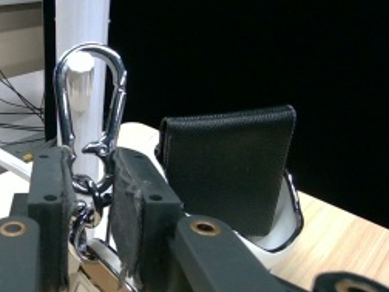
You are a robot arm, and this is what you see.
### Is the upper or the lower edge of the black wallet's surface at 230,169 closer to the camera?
The upper edge.

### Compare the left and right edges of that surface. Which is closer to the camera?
The left edge.

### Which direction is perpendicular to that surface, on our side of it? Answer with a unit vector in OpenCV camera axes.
[0.43, 0.36, -0.83]

